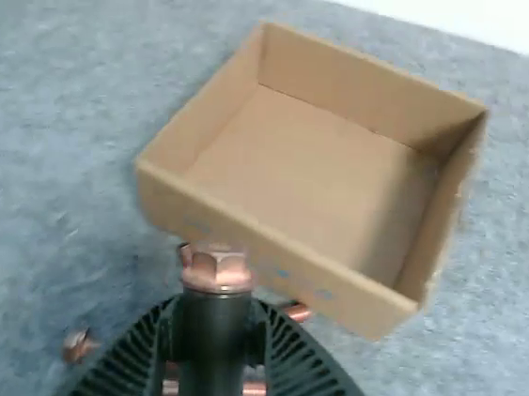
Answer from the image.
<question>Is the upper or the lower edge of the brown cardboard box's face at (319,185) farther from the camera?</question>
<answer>the upper edge</answer>
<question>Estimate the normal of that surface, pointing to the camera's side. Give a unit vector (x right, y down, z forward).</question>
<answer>x=0.12, y=-0.56, z=-0.82</answer>
